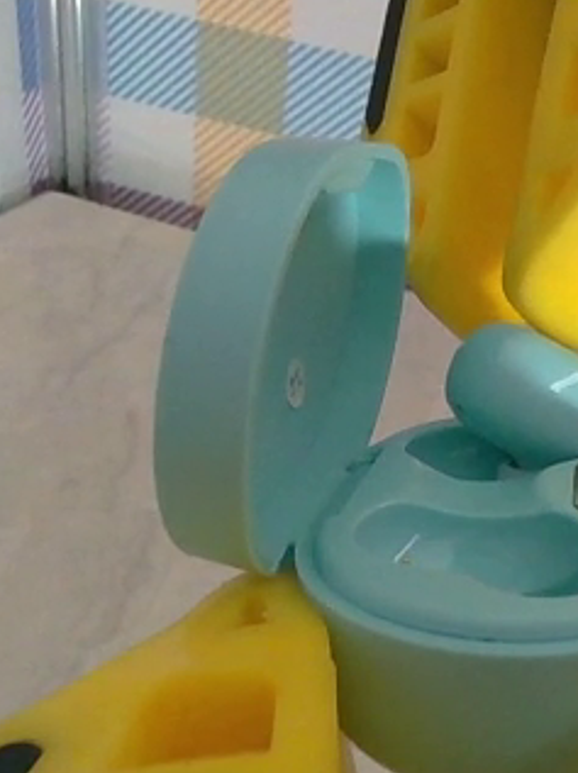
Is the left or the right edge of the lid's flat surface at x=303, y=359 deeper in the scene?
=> The right edge.
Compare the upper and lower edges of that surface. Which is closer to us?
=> The upper edge.
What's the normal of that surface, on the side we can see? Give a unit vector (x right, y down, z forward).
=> (0.91, 0.19, -0.36)
